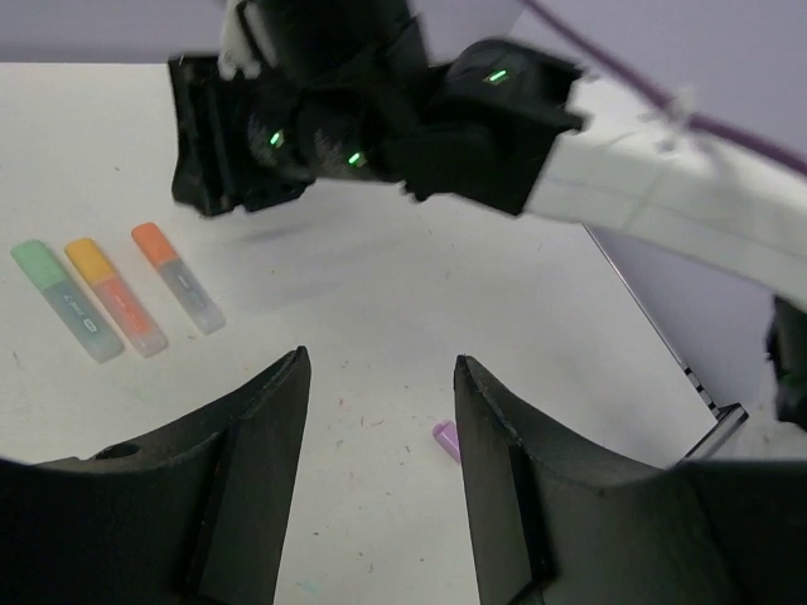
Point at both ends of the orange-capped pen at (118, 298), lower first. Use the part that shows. (156, 352) and (77, 239)
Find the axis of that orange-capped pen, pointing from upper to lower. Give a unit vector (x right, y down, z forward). x=0.60, y=0.80, z=-0.05
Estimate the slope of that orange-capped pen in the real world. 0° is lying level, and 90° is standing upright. 4°
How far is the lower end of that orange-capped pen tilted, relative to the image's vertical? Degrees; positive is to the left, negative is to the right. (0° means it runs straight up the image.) -35
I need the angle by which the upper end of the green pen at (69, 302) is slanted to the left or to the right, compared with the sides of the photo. Left by 39°
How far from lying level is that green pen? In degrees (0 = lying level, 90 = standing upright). 4°
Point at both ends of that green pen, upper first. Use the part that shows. (20, 243) and (113, 357)
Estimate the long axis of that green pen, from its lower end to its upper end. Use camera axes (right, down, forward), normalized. x=-0.64, y=-0.77, z=0.02
